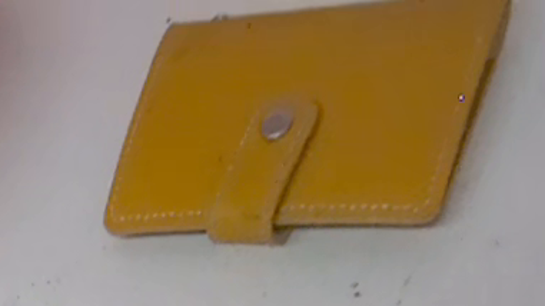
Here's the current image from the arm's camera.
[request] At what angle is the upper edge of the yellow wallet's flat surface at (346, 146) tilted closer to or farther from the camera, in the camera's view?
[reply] 49 degrees farther
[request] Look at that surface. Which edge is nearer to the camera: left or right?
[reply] right
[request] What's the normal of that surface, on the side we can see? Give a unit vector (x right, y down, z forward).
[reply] [-0.17, -0.75, -0.64]
